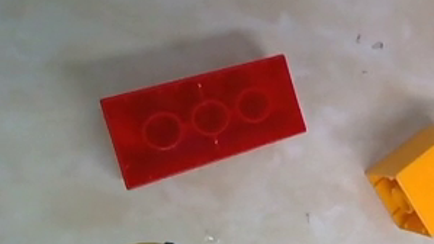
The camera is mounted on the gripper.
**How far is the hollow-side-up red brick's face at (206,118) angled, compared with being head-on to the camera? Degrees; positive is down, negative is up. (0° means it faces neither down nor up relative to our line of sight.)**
-1

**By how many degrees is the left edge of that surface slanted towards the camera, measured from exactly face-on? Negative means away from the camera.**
10

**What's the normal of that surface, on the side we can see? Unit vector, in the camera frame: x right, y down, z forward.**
(0.18, -0.01, -0.98)

